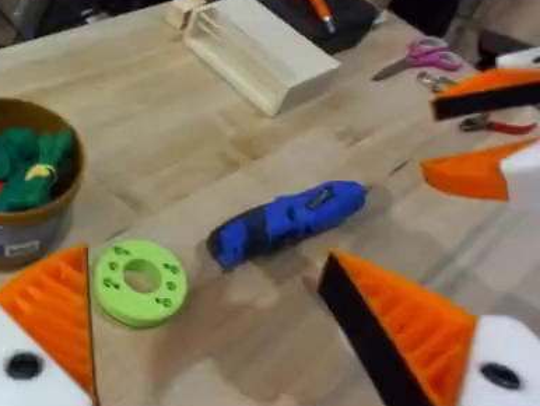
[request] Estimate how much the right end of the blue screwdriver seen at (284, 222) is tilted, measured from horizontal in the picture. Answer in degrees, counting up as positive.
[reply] 21
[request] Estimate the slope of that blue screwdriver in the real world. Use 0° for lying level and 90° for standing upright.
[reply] 2 degrees
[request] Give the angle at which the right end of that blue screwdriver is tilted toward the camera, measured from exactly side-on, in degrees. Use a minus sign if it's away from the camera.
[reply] -40
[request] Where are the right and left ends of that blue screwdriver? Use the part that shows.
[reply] (367, 189) and (209, 251)
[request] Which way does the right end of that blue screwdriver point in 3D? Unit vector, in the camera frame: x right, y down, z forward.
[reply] [0.73, -0.28, 0.63]
